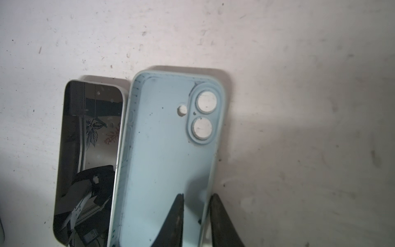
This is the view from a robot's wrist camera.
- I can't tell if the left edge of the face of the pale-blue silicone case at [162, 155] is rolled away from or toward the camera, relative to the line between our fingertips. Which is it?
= away from the camera
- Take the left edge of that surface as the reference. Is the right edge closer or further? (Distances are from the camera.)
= closer
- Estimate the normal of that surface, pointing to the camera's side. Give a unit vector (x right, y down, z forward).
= x=-0.27, y=0.02, z=-0.96
